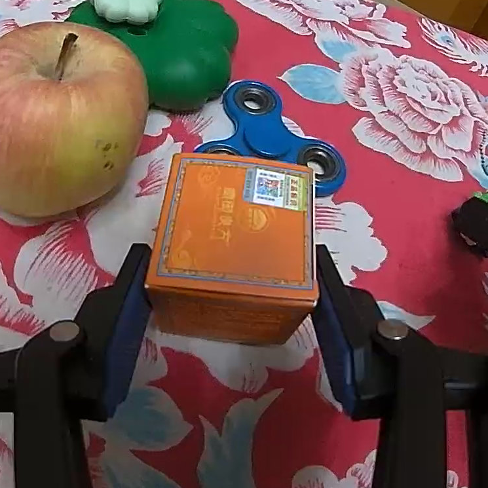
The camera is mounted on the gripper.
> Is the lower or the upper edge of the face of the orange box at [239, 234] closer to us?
Lower.
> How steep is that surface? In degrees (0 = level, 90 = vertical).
6°.
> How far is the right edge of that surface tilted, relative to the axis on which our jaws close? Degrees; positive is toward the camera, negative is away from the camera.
-3
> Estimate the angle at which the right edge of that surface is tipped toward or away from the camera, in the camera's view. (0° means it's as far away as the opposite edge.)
5° away.
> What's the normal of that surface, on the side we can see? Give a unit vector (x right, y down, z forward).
x=0.08, y=-0.43, z=-0.90
